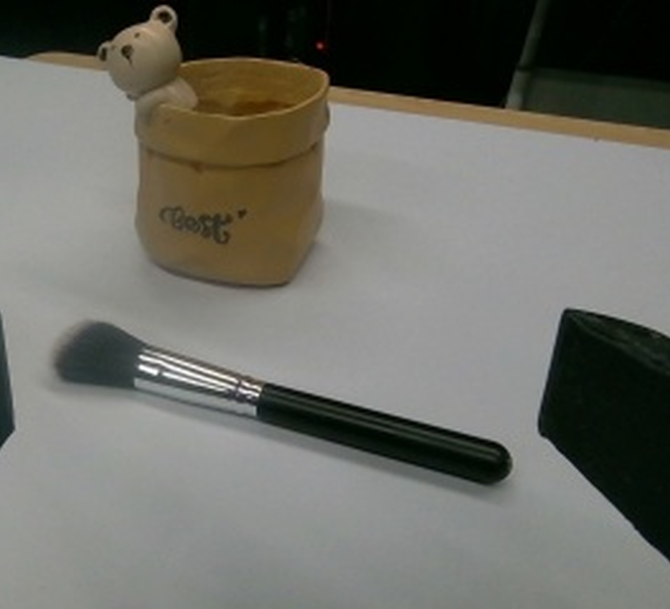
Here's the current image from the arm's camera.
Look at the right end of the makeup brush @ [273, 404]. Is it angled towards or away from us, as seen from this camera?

towards us

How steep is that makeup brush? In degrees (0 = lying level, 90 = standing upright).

0 degrees

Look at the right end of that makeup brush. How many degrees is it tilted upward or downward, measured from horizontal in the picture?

16 degrees downward

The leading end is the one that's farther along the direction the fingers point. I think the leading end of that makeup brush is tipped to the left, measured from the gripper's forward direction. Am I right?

yes

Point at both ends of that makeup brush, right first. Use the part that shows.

[510, 471] and [59, 342]

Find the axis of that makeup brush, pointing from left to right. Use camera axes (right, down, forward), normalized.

[0.97, 0.21, -0.16]

